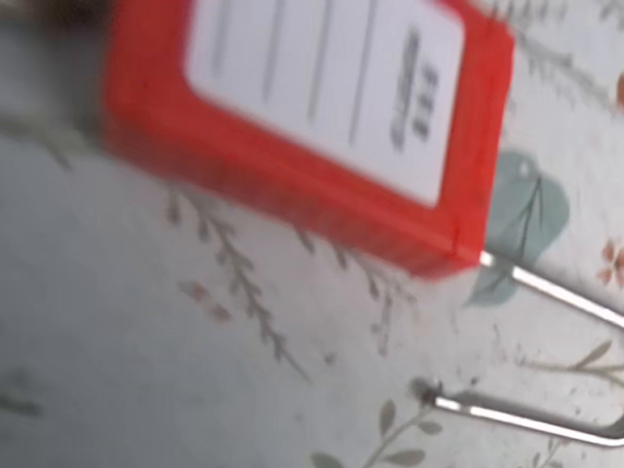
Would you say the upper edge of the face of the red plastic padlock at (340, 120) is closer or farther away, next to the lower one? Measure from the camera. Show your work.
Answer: Normal (right, down, forward): (0.22, -0.20, -0.95)
Result: farther away
